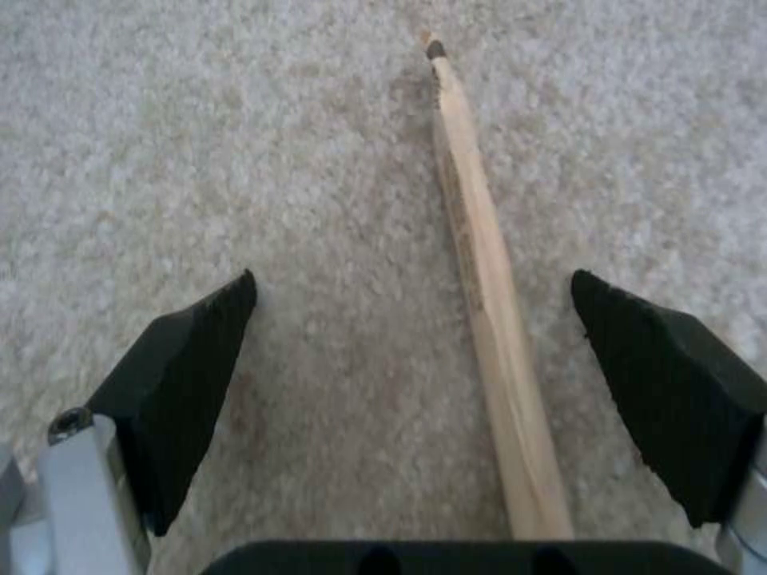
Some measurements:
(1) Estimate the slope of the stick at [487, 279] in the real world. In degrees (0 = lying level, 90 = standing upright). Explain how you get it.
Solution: Ends: lower [545, 543]; upper [431, 30]
Axis, upper to lower (right, down, forward): x=0.17, y=0.91, z=-0.37
Up: x=-0.02, y=-0.43, z=-0.90
Result: 4 degrees
